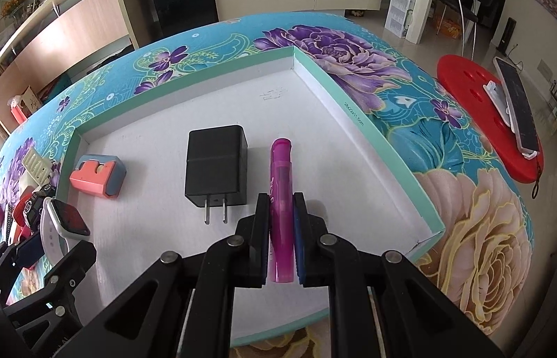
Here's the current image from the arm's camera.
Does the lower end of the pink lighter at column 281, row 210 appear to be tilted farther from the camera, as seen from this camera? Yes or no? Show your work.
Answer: Ends: lower column 282, row 282; upper column 280, row 138
Axis, upper to lower (right, down, forward): (0.01, 0.92, -0.39)
Result: no
